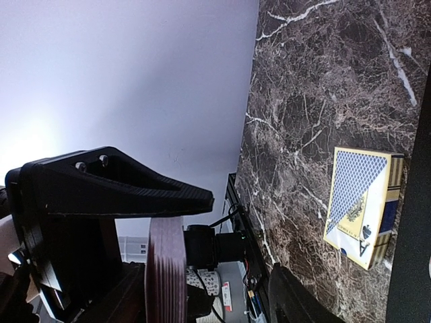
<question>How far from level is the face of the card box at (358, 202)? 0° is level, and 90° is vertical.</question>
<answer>0°</answer>
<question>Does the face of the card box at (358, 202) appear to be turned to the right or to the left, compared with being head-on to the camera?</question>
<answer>To the left</answer>
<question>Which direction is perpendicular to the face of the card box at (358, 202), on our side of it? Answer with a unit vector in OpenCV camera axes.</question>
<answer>[-0.98, -0.01, -0.20]</answer>
